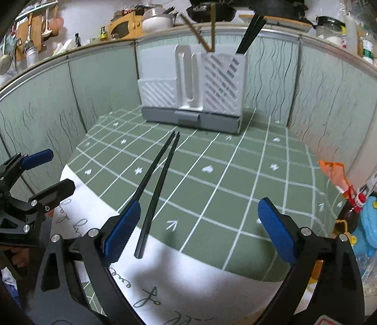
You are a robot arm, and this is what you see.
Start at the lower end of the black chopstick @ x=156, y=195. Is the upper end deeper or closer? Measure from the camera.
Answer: Deeper
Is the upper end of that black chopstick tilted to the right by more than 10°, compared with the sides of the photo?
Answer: Yes
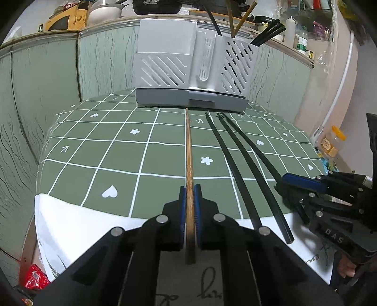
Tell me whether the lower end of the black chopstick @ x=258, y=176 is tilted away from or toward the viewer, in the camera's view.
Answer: Toward
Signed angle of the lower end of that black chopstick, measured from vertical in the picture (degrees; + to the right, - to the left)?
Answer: 29
